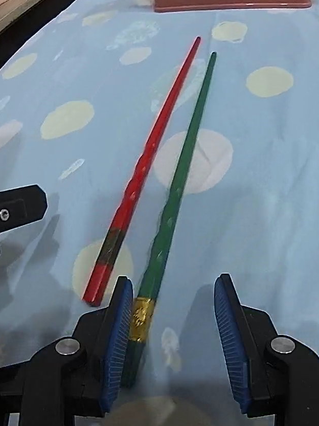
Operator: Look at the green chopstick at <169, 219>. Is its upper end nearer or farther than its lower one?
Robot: Farther
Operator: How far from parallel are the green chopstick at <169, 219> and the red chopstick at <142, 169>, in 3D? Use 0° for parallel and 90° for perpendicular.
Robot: 2°
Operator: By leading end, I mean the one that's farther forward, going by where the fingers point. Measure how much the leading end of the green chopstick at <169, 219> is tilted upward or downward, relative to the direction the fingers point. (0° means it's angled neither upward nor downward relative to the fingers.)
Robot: Upward by 43°
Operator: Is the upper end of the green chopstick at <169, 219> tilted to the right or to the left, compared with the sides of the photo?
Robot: To the right
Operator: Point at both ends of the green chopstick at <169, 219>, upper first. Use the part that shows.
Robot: <214, 51> and <123, 386>
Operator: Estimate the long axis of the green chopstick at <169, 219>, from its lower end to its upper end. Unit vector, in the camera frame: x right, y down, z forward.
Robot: x=0.25, y=-0.84, z=0.49
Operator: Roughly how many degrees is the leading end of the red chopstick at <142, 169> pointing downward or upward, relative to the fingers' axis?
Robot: Upward by 44°
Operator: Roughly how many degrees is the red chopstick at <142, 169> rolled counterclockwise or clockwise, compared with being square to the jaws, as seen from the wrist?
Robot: Clockwise by 21°
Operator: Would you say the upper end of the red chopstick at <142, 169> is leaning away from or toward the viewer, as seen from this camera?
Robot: Away from the viewer
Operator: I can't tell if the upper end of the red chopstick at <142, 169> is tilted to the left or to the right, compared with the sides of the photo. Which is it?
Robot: To the right
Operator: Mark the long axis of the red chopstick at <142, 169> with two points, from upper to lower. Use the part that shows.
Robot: <199, 36> and <90, 304>
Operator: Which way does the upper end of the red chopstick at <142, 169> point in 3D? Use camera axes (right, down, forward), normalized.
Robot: x=0.28, y=-0.83, z=0.48
